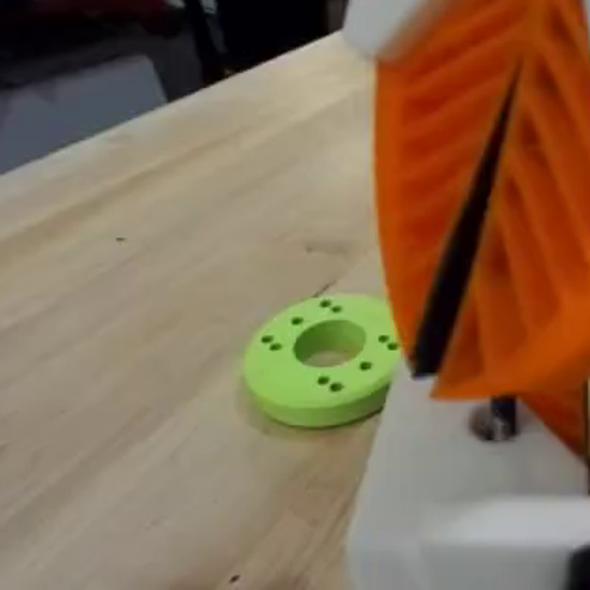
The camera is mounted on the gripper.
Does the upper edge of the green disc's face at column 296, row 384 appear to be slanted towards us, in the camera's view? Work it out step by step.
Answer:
Normal (right, down, forward): (-0.20, -0.77, -0.61)
Result: No.
